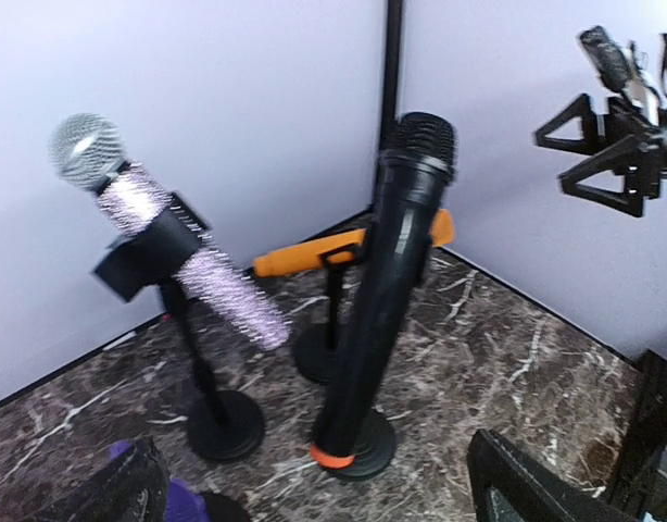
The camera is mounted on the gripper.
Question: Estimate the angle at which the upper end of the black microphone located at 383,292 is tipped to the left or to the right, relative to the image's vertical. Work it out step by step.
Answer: Ends: upper 430,114; lower 324,467
Result: To the right by 17°.

